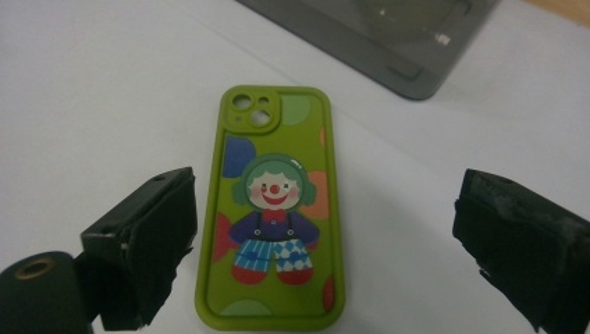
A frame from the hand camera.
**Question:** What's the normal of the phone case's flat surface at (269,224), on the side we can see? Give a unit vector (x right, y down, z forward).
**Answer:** (0.05, -0.46, -0.88)

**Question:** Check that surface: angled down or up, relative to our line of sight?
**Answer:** up

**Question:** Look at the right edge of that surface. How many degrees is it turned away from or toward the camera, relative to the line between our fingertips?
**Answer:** 2° away from the camera

